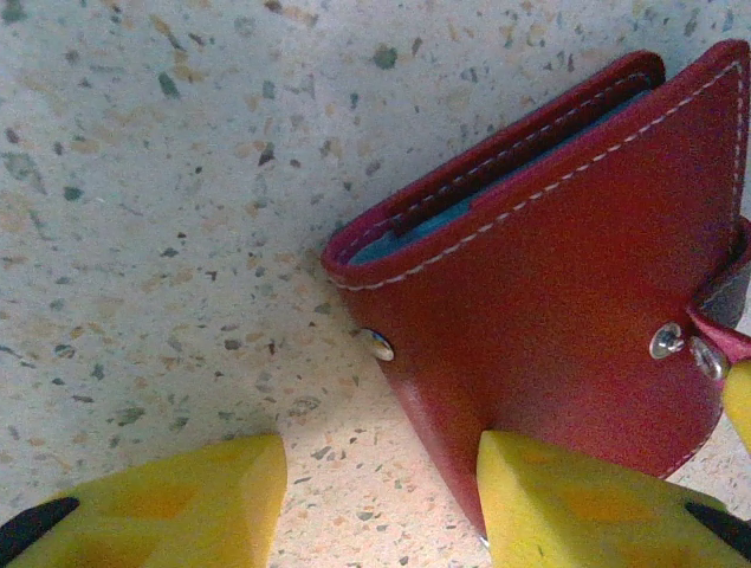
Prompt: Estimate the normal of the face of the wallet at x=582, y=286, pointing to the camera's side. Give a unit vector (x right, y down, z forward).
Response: x=0.35, y=0.41, z=-0.84

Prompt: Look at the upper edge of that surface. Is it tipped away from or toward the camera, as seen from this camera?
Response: Toward.

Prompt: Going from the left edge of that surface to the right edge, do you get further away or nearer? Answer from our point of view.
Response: Further away.

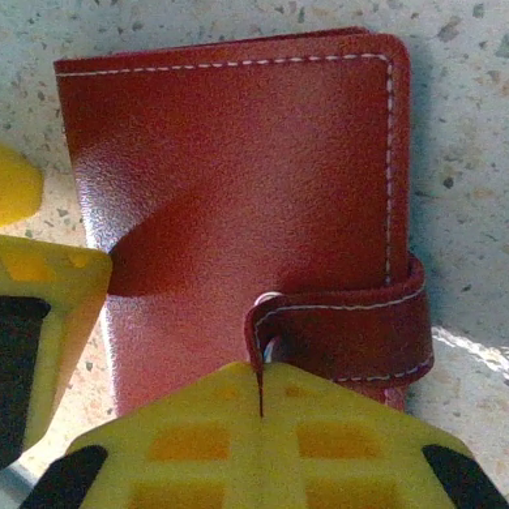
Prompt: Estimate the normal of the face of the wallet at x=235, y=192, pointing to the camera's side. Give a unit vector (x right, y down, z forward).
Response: x=-0.40, y=0.37, z=-0.84

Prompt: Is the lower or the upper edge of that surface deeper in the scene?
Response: Lower.

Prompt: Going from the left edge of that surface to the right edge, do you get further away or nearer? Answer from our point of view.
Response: Nearer.

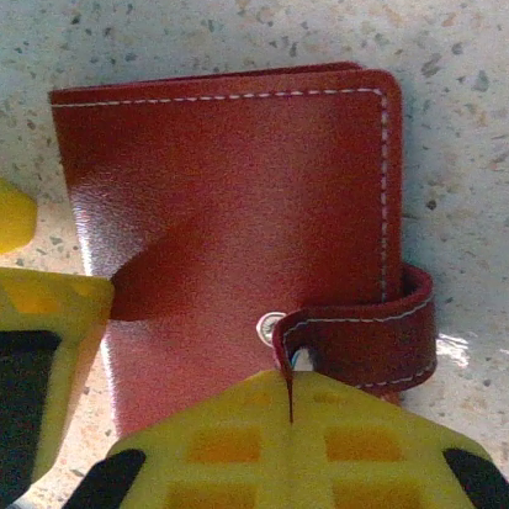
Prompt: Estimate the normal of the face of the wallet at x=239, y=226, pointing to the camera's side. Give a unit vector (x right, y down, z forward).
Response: x=-0.32, y=0.37, z=-0.87

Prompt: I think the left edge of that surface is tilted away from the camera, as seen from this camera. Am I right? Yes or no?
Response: Yes.

